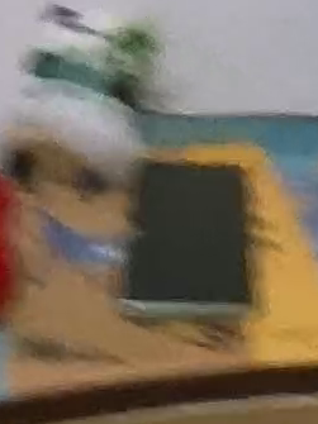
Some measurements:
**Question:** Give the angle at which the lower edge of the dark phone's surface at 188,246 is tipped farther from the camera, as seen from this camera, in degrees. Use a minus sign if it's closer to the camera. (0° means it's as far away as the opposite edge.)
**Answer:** -60

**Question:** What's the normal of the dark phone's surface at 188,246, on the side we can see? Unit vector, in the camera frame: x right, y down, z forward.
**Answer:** (0.09, -0.88, -0.47)

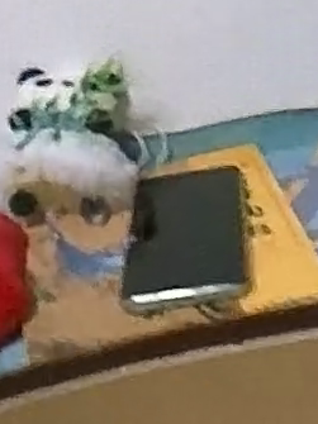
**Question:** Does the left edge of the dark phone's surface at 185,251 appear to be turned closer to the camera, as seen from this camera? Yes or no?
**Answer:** No

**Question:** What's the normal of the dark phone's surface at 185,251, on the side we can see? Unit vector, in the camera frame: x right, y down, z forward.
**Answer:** (-0.16, -0.89, -0.43)

